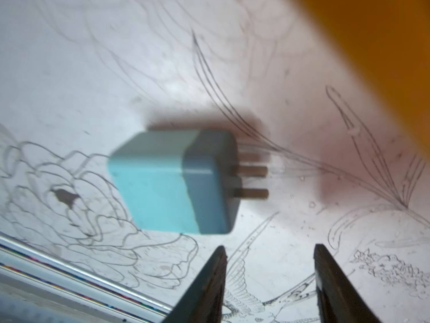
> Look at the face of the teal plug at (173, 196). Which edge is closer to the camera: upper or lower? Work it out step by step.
Normal (right, down, forward): (-0.30, 0.52, -0.80)
Result: Upper.
